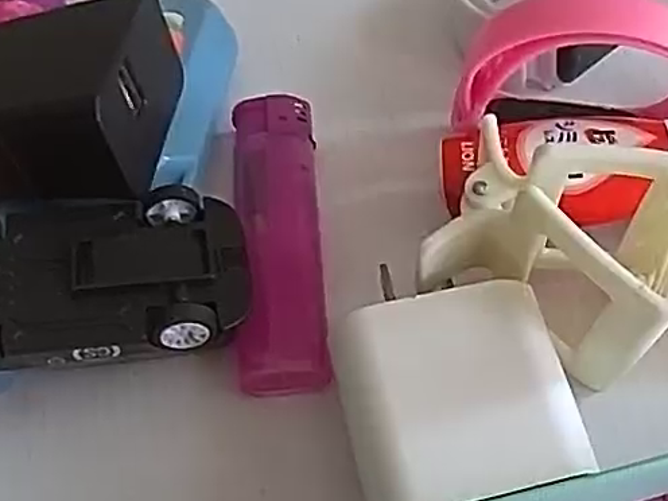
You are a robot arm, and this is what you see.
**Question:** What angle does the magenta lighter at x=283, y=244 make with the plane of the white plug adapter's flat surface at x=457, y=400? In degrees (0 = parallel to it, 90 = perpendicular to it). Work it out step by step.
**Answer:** Ends: lower x=288, y=395; upper x=280, y=94
Axis, upper to lower (right, down, forward): [0.06, 0.82, -0.57]
Other normal: [-0.04, -0.57, -0.82]
Result: 0 deg

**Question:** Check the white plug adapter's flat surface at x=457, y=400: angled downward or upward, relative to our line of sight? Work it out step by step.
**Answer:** Normal (right, down, forward): [-0.04, -0.57, -0.82]
Result: upward

